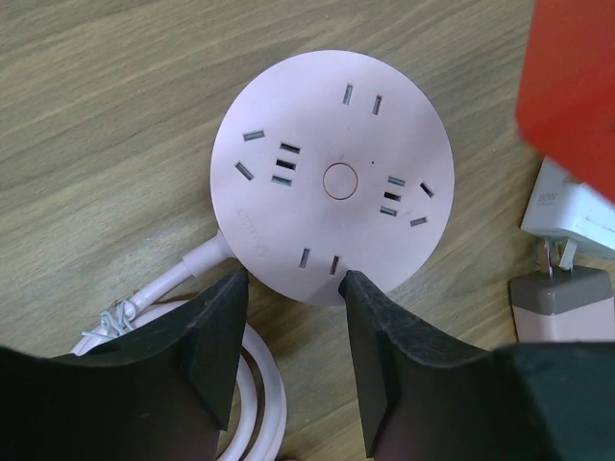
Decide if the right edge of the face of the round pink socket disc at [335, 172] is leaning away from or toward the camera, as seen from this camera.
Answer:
Away
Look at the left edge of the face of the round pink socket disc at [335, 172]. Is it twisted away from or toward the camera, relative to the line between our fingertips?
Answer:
Toward
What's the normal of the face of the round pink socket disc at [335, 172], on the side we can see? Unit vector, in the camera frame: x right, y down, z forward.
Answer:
[0.17, 0.05, -0.98]
